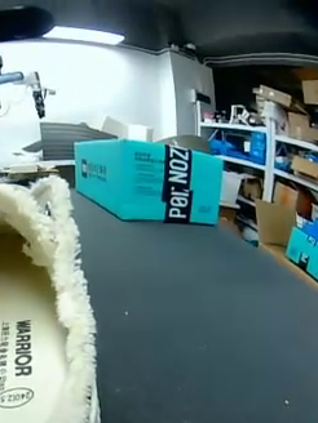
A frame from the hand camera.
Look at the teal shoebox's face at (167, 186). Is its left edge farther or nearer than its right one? Nearer.
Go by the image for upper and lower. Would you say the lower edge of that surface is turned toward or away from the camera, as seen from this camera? Away from the camera.
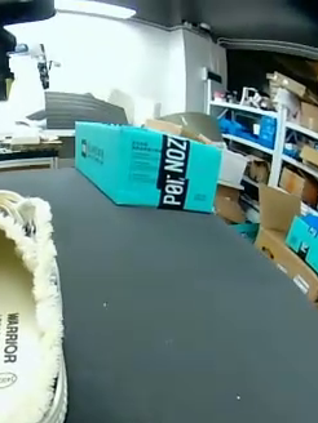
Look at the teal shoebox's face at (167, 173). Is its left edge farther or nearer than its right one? Nearer.
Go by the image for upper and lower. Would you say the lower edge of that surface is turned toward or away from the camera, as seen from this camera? Away from the camera.
